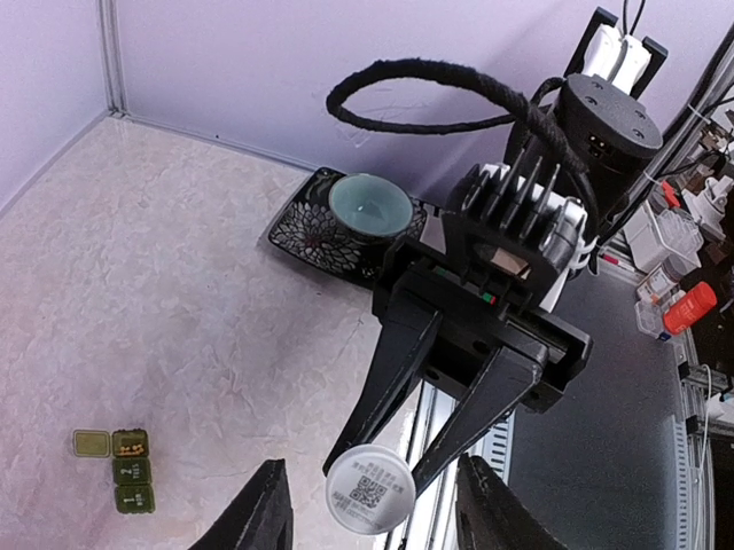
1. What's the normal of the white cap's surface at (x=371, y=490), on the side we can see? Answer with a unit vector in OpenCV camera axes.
x=-0.04, y=-0.29, z=-0.96
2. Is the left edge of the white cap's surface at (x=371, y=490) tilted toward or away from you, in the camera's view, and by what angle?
away by 2 deg
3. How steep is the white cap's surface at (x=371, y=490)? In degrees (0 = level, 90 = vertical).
25 deg
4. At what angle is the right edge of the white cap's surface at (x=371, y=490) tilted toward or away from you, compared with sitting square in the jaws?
toward by 2 deg
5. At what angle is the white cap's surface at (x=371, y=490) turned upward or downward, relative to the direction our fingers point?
up by 43 deg
